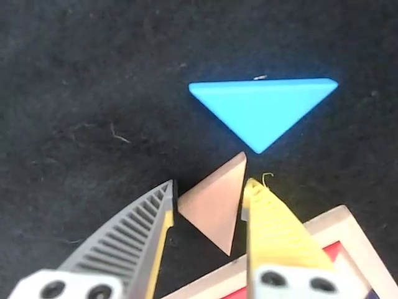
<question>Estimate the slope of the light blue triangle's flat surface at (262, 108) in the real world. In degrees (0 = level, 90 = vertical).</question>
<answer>1 degree</answer>
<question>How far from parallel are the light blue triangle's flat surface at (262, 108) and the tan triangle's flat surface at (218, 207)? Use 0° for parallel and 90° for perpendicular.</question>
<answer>3 degrees</answer>
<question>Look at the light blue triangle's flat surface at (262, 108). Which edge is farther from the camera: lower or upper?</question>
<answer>Lower</answer>
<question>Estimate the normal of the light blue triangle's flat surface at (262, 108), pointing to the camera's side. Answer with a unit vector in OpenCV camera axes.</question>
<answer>[0.00, 0.45, -0.90]</answer>
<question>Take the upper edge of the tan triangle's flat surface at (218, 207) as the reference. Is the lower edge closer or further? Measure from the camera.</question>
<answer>Further</answer>
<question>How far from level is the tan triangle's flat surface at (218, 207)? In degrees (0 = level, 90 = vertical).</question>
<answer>3 degrees</answer>
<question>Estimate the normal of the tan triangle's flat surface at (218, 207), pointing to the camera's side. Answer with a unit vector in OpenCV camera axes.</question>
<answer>[0.05, 0.44, -0.90]</answer>
